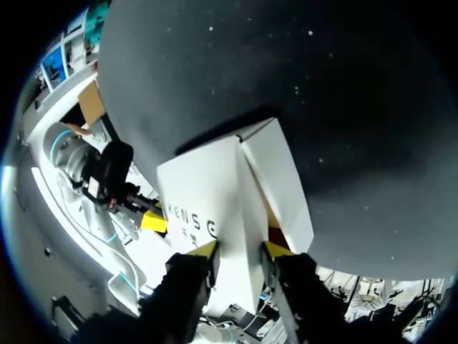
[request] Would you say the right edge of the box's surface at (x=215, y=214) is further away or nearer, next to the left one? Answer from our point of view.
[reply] Nearer
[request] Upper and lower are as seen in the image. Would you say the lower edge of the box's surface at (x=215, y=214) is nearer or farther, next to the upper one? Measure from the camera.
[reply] Farther
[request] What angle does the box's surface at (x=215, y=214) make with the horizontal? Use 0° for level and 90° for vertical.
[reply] 30°
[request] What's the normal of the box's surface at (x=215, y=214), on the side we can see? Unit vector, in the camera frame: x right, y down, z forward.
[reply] [-0.76, 0.12, -0.64]
